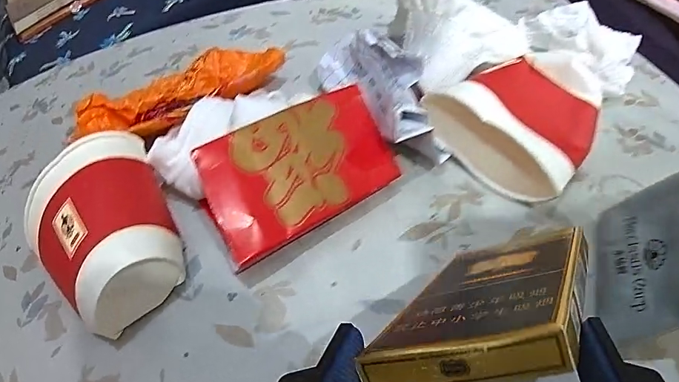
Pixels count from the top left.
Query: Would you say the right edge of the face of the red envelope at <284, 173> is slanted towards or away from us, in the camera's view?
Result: away
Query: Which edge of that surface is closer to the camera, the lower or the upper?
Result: lower
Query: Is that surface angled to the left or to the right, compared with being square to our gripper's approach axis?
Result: right
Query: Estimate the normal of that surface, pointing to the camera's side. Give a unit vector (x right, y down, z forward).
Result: [0.33, -0.23, -0.92]
